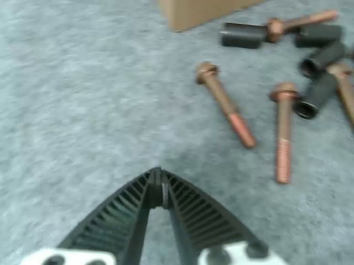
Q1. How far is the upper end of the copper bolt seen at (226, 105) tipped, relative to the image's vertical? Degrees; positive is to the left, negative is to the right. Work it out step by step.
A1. Ends: upper (200, 64); lower (253, 147)
Result: 33

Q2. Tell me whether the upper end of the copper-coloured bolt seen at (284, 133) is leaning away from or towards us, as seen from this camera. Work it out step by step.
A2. Ends: upper (284, 82); lower (283, 183)
Axis, lower to upper (right, down, forward): (0.15, -0.93, 0.32)
Result: Away from us

